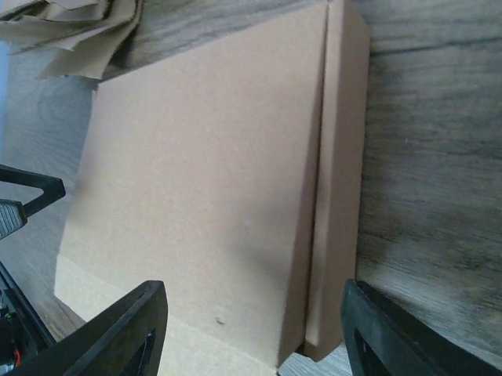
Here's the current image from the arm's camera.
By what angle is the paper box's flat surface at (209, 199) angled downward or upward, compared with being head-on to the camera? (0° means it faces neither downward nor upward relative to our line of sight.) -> Upward by 10°.
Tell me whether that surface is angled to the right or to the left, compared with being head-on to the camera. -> To the left.
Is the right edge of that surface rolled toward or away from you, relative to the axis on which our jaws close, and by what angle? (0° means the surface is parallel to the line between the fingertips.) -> Toward me by 38°.
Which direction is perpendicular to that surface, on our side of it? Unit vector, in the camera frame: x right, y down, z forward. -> (-0.62, -0.14, -0.77)
